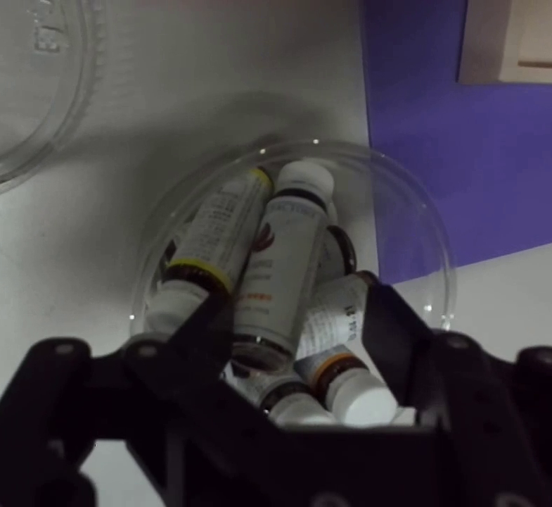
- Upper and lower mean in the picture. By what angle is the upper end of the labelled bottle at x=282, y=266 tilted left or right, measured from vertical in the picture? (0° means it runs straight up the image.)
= right by 15°
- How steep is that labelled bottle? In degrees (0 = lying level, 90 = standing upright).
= 41°
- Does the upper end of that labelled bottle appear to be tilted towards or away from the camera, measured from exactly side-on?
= away
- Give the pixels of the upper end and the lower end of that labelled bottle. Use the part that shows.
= x=310, y=161 and x=255, y=370
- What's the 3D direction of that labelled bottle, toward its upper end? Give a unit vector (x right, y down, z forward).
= [0.21, -0.77, 0.61]
